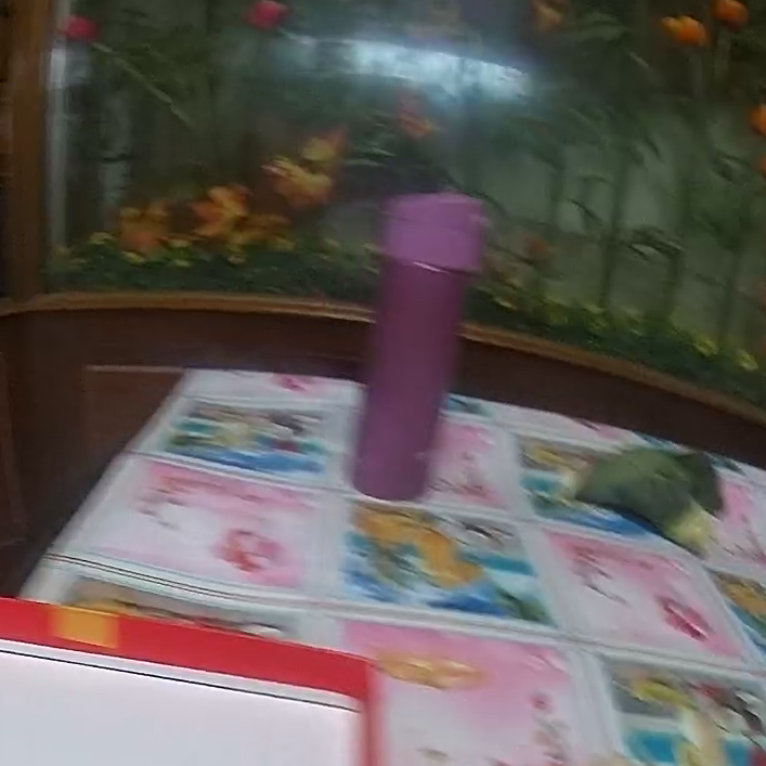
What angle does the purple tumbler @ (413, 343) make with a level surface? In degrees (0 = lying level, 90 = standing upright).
88 degrees

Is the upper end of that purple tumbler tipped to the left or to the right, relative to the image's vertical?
right

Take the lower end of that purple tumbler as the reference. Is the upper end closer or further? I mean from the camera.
closer

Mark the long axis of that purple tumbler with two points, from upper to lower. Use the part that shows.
(439, 190) and (385, 499)

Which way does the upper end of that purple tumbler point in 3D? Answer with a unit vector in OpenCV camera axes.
(0.16, -0.95, -0.28)

